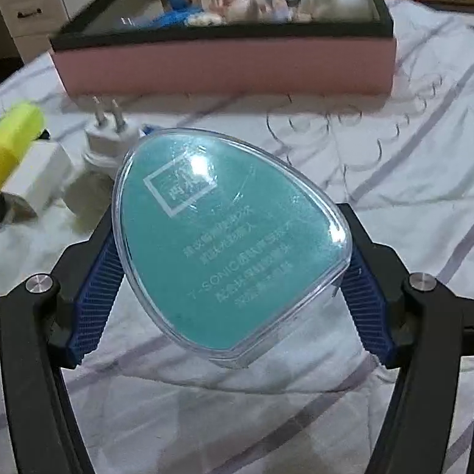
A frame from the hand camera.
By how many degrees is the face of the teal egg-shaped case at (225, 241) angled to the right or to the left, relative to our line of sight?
left by 5 degrees
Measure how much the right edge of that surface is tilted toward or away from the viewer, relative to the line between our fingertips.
toward by 4 degrees
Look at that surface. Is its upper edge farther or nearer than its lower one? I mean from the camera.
farther
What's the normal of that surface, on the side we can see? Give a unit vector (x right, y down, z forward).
x=-0.05, y=-0.37, z=-0.93
